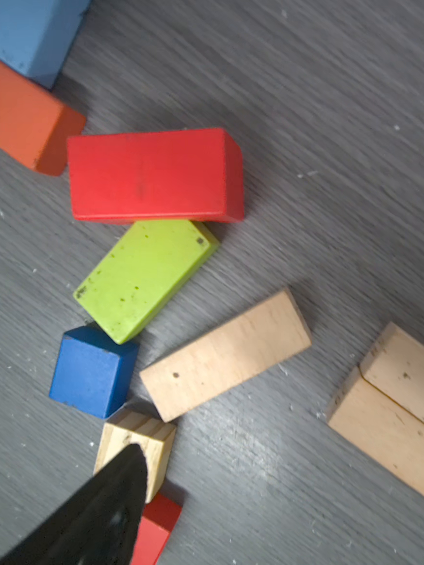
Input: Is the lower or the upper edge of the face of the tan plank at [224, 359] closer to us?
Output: upper
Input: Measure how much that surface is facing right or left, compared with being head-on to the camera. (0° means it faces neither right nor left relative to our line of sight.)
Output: left by 18°
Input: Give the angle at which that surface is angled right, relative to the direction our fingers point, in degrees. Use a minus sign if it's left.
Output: -6
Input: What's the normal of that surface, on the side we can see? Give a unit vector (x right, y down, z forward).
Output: (-0.33, 0.14, -0.93)
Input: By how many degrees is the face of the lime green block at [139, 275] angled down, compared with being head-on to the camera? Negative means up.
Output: 9
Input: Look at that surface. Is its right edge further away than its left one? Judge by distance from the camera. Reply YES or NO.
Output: NO
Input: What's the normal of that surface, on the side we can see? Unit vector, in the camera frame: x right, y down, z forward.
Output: (-0.32, 0.15, -0.94)
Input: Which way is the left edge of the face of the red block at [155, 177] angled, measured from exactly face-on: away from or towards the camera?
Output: away
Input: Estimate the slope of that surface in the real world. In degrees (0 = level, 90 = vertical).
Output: 2°
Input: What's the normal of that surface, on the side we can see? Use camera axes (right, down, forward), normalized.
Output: (-0.34, 0.16, -0.93)
